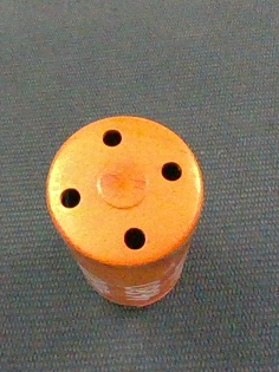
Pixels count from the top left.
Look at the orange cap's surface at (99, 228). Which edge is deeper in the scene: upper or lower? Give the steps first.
Normal (right, down, forward): (0.02, -0.39, -0.92)
Result: Upper.
